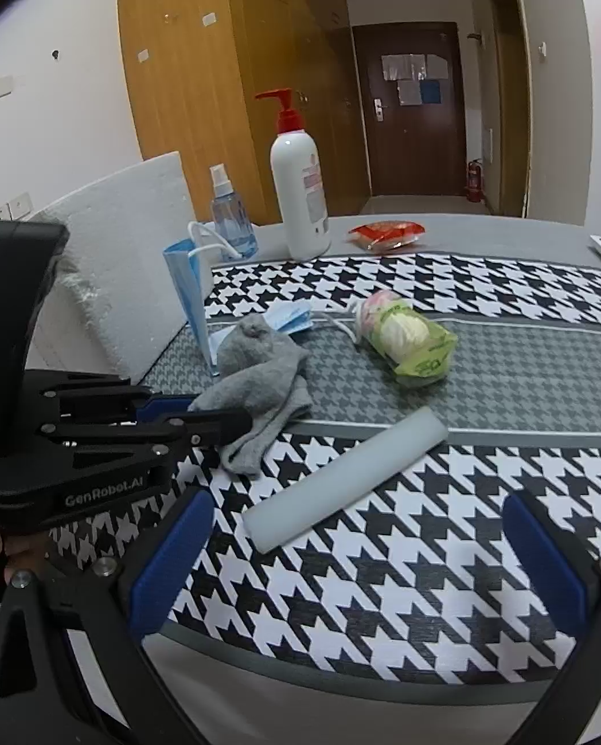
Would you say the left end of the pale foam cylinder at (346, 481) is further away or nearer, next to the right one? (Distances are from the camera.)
nearer
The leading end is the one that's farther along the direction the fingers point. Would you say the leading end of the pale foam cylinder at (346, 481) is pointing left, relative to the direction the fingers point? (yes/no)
no
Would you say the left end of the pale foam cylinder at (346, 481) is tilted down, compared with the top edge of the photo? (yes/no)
yes
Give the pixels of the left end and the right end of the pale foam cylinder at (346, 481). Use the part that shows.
(249, 539) and (441, 418)
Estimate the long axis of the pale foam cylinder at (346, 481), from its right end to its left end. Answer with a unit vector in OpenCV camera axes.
x=-0.87, y=0.44, z=-0.23
